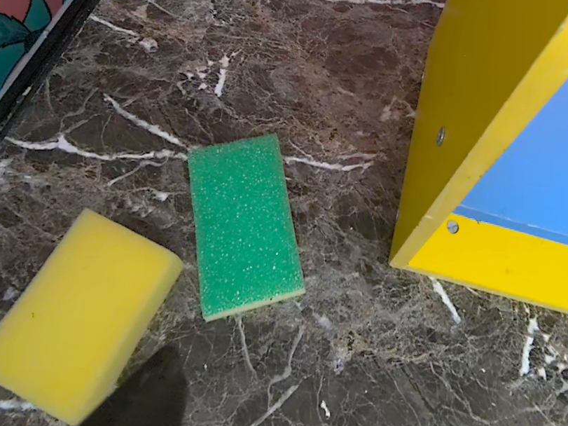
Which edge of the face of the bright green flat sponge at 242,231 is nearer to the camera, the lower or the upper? the lower edge
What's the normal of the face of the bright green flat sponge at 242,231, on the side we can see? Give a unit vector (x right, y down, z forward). [-0.01, -0.29, -0.96]
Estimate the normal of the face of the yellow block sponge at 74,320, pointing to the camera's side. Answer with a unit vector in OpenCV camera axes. [-0.02, -0.30, -0.95]
